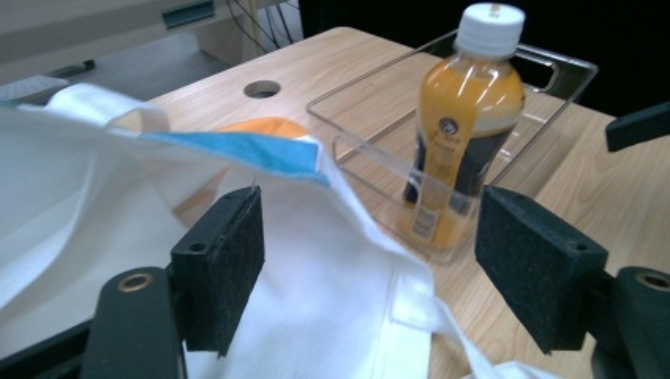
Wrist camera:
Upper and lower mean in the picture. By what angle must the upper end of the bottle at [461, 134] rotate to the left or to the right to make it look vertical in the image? turn it 15° left
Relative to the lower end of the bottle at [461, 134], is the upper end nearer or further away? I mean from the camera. nearer
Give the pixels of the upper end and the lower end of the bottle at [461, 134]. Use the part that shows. [496, 3] and [430, 247]
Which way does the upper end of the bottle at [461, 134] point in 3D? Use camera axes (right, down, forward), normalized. [0.04, -0.82, -0.57]
